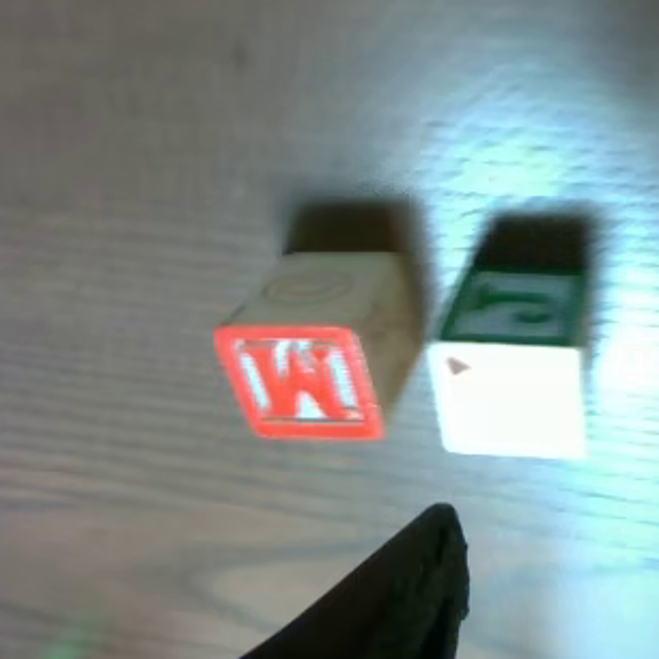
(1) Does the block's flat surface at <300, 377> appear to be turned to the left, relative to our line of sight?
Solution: Yes
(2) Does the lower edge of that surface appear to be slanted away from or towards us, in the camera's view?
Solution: Away
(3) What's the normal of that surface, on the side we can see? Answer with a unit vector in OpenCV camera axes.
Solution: [-0.40, 0.55, -0.73]
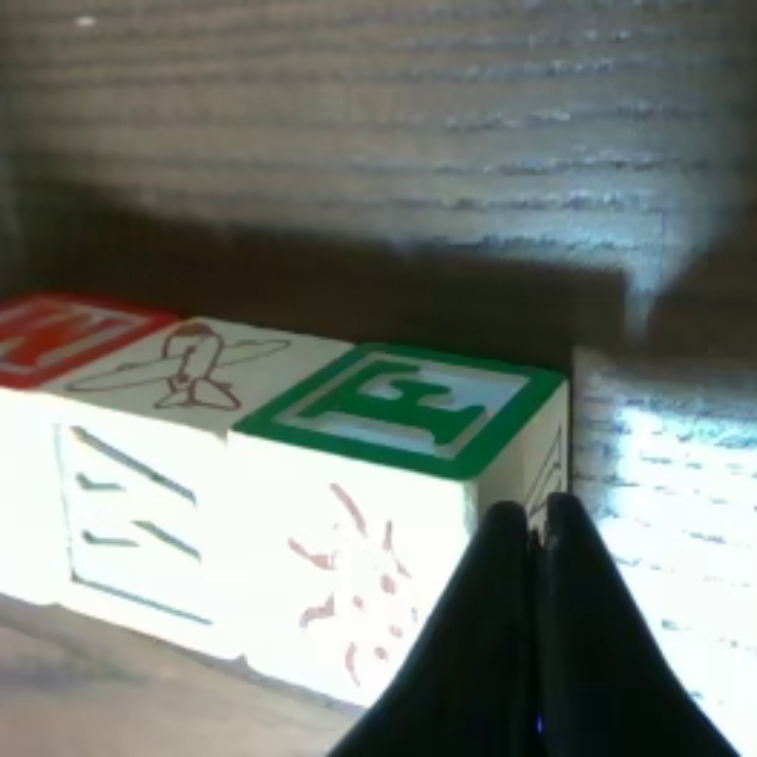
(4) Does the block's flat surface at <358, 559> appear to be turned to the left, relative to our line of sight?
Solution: Yes
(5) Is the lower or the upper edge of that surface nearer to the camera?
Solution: The upper edge
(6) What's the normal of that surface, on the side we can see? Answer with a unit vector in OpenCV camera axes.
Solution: [-0.50, 0.29, -0.82]
